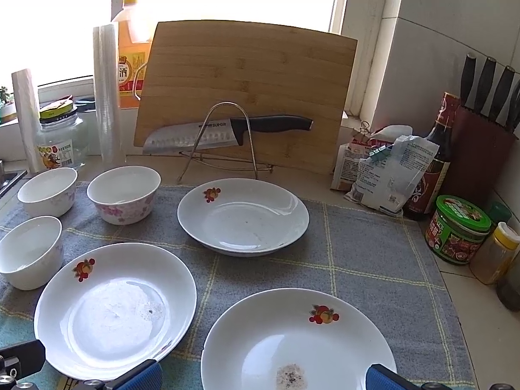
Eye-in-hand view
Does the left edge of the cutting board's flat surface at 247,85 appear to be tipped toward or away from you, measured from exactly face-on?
Away
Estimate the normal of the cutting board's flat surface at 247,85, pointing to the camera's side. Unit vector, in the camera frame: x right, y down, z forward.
[-0.14, 0.13, -0.98]
